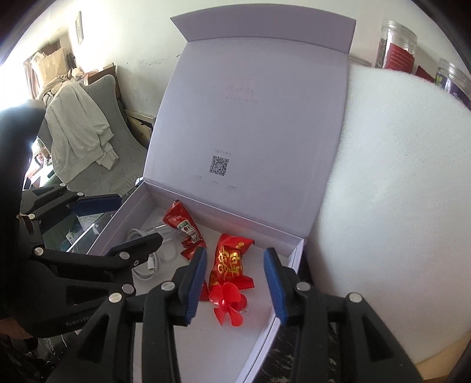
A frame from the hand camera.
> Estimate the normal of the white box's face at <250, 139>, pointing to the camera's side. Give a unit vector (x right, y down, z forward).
x=-0.32, y=0.08, z=-0.95
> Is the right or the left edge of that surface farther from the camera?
left
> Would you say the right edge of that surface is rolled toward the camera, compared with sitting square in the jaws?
yep
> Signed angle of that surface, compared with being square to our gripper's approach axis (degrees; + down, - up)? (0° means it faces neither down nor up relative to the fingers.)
-6
